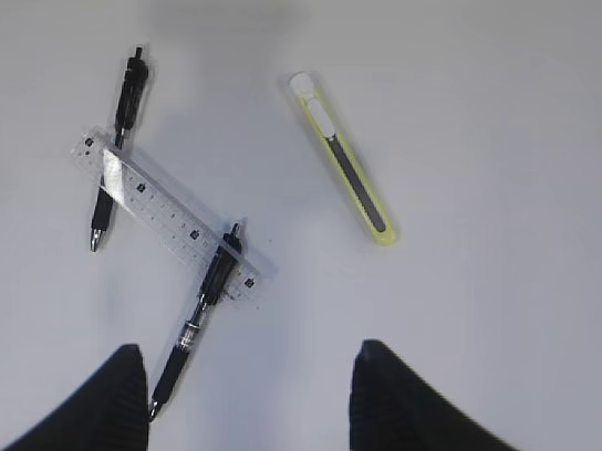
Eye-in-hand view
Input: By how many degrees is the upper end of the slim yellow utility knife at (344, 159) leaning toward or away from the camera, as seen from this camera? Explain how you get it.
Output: Ends: upper (295, 74); lower (392, 243)
Axis, lower to upper (right, down, forward): x=-0.49, y=-0.87, z=0.03
Result: away from the camera by 6°
